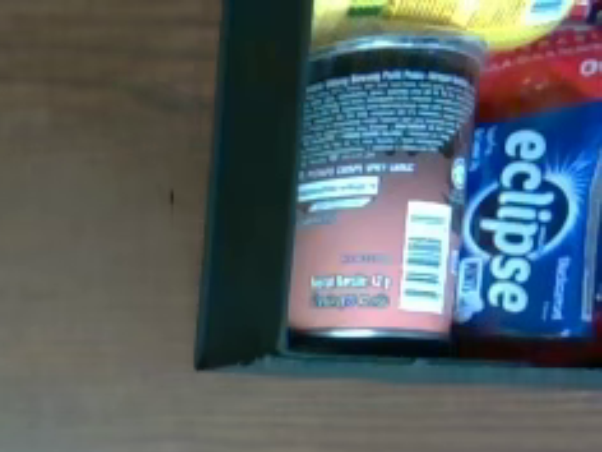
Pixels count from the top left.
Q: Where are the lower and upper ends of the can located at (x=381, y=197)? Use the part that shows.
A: (x=368, y=348) and (x=397, y=31)
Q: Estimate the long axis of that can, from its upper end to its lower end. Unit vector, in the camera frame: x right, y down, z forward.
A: (-0.01, 0.97, -0.23)
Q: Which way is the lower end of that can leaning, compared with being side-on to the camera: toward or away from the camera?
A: toward the camera
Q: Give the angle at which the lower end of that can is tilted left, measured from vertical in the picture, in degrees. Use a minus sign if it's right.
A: 5
